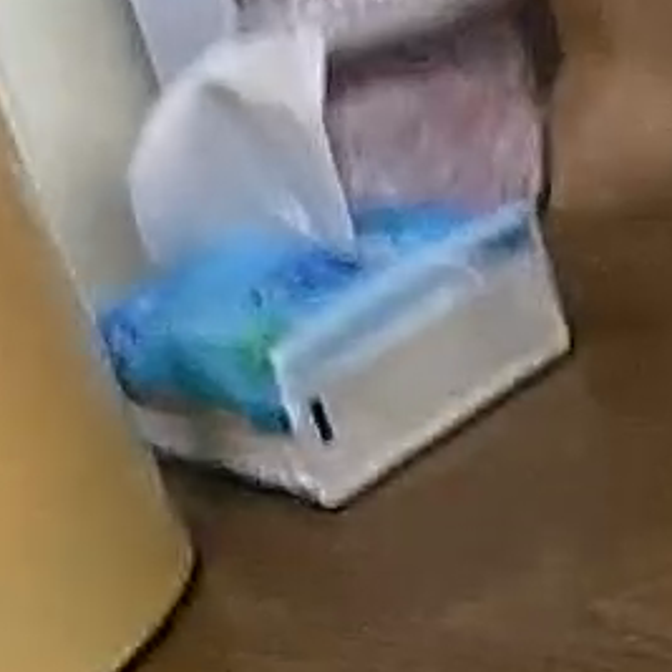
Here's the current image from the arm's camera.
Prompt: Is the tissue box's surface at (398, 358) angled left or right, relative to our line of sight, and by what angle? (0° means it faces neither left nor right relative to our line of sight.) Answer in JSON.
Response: {"direction": "right", "degrees": 33}

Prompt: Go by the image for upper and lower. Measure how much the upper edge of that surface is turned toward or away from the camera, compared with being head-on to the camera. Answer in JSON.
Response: {"direction": "toward", "degrees": 6}

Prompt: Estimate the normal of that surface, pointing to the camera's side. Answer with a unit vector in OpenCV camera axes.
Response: x=0.50, y=0.08, z=-0.86

